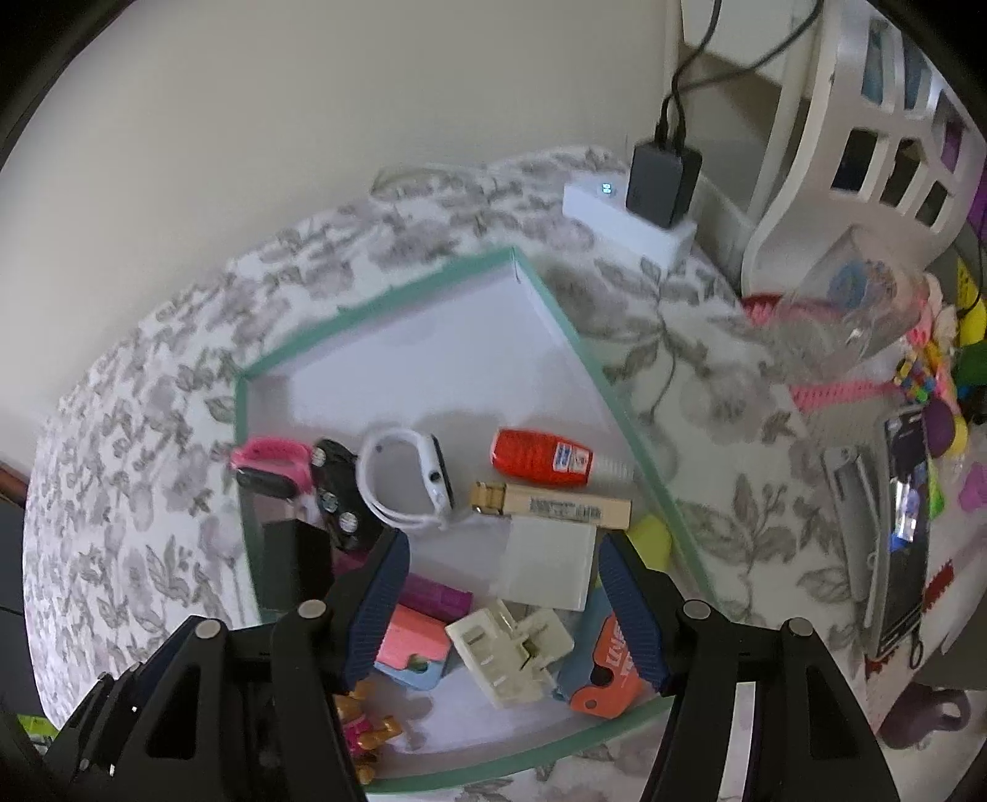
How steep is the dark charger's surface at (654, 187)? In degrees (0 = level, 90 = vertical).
89°.

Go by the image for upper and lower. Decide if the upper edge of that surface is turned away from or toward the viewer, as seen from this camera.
Toward the viewer.

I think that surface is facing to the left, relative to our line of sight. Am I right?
Yes.

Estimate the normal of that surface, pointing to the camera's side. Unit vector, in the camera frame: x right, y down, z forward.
(-0.65, 0.70, -0.29)

